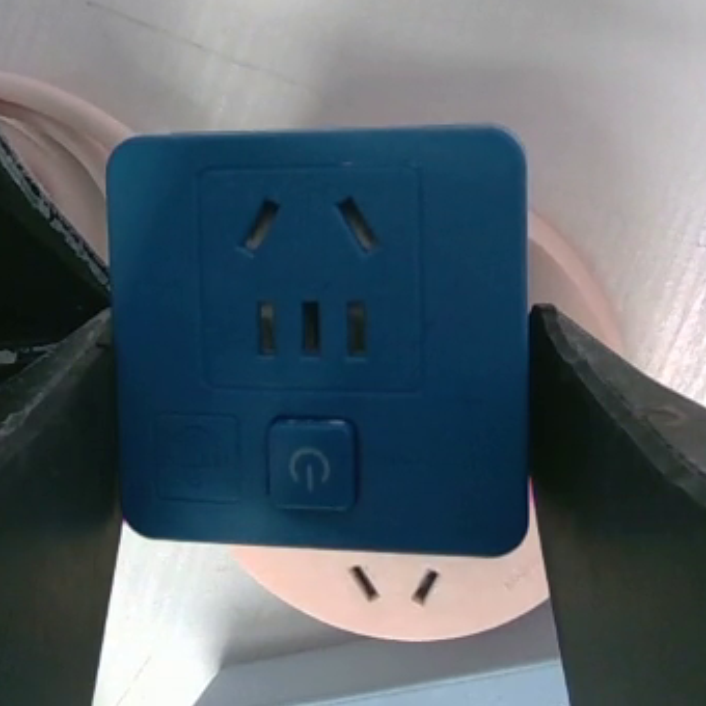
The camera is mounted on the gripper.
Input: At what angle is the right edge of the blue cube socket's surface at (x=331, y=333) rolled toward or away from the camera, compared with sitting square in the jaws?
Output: Toward the camera by 8°
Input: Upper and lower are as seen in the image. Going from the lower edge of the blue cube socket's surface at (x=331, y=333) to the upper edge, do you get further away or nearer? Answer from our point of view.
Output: Nearer
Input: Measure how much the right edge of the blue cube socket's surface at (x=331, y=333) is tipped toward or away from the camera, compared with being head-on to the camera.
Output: Toward the camera by 8°
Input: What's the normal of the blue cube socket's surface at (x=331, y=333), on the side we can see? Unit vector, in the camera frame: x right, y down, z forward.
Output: [-0.12, 0.22, -0.97]
